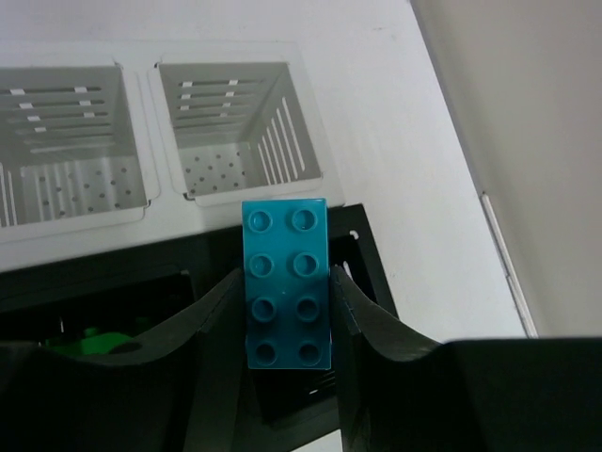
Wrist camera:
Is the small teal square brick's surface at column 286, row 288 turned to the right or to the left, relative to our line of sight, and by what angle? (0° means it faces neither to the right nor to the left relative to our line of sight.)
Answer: 3 degrees left
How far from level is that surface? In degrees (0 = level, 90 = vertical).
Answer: 26 degrees
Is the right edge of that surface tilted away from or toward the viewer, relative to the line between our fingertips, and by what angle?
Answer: 0 degrees
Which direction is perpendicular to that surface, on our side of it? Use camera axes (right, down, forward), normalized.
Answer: (-0.02, -0.02, -1.00)
